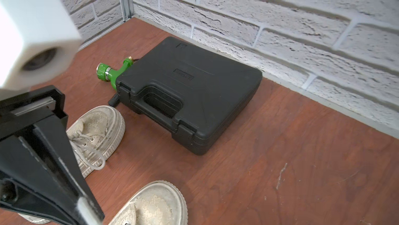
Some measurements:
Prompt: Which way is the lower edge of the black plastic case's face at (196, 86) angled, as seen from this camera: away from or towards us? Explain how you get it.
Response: Normal (right, down, forward): x=0.14, y=-0.67, z=-0.73
Result: Towards.

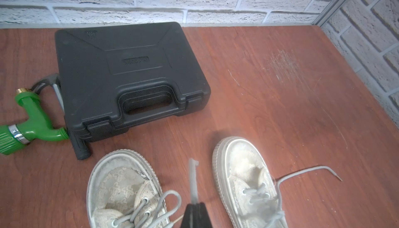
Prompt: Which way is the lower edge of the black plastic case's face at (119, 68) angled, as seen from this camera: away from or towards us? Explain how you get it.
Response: Normal (right, down, forward): x=0.20, y=-0.47, z=-0.86
Result: Towards.

